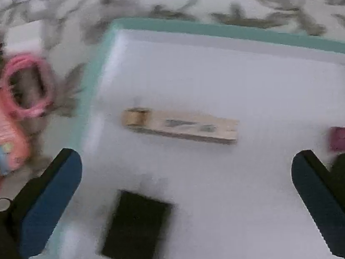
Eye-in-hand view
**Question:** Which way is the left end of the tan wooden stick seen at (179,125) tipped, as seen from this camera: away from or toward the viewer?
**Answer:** away

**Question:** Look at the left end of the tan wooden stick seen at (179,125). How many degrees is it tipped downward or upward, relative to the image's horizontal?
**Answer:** up by 7°

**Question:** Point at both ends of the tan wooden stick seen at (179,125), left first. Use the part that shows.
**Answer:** (121,117) and (238,131)

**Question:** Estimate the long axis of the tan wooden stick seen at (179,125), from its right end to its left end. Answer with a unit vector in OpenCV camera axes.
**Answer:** [-0.98, -0.13, 0.18]

